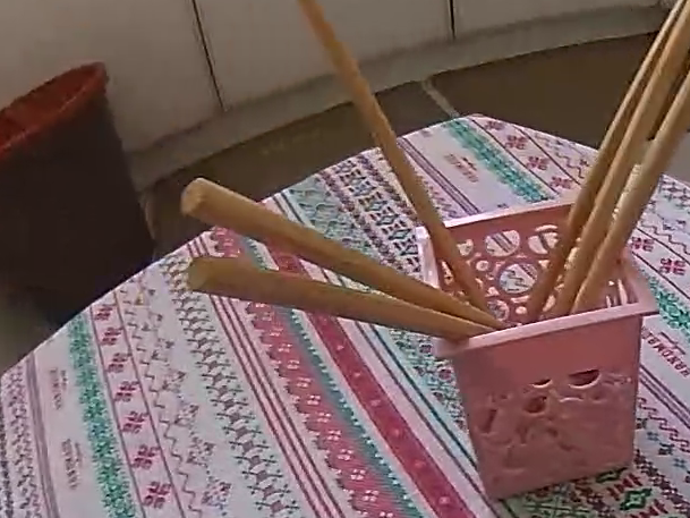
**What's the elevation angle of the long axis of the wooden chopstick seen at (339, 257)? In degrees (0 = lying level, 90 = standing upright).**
53 deg

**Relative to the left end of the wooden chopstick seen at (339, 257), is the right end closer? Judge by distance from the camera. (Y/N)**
N

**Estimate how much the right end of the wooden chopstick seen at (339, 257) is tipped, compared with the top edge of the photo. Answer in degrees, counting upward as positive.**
-23

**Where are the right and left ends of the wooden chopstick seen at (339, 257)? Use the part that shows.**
(496, 327) and (182, 193)

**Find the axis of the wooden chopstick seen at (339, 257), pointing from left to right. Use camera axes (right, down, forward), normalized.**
(0.63, 0.29, 0.72)

